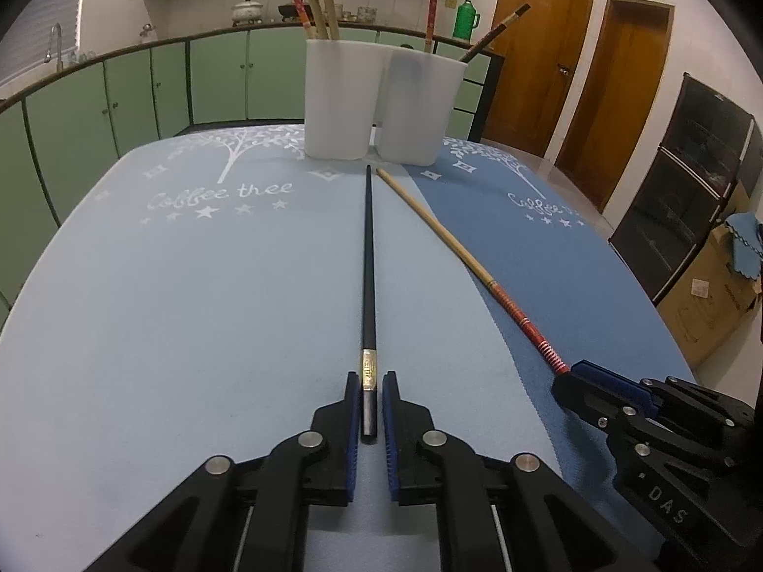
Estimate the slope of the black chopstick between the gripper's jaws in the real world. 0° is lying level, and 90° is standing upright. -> 0°
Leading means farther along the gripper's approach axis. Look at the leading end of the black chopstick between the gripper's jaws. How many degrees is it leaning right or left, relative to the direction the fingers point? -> 0°
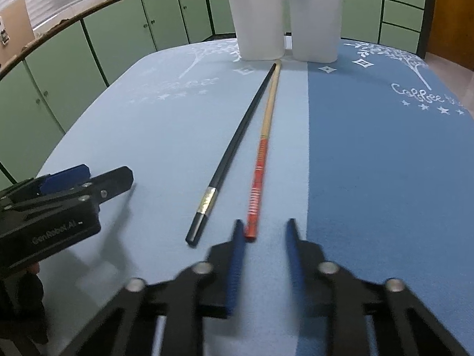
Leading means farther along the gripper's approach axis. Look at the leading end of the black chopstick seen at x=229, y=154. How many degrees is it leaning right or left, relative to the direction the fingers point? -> right by 17°
